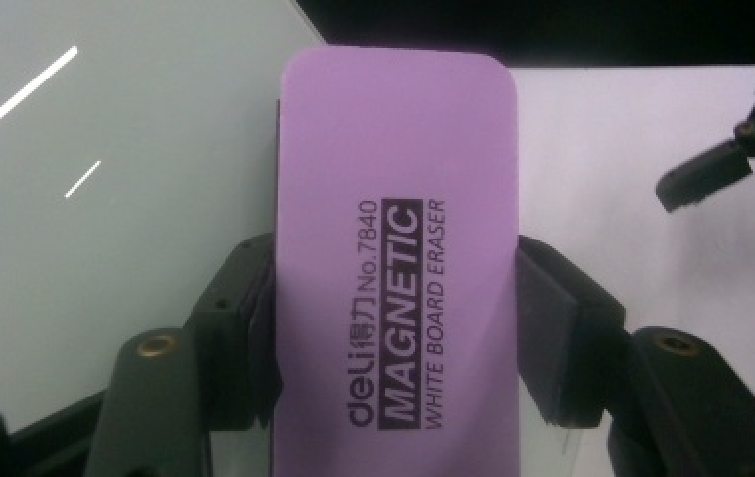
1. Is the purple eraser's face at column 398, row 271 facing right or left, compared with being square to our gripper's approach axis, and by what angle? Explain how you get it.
Normal (right, down, forward): (0.15, 0.02, -0.99)
Fingers: (-0.07, -0.30, 0.95)
Result: right by 5°
